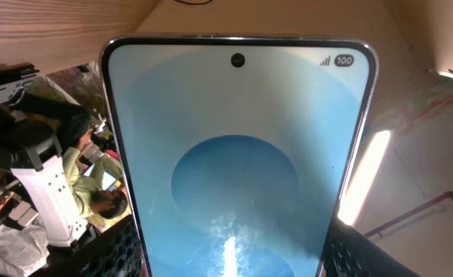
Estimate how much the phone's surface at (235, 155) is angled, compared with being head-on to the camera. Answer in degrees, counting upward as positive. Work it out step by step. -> Normal (right, down, forward): [-0.03, 0.40, -0.91]
Result: -28
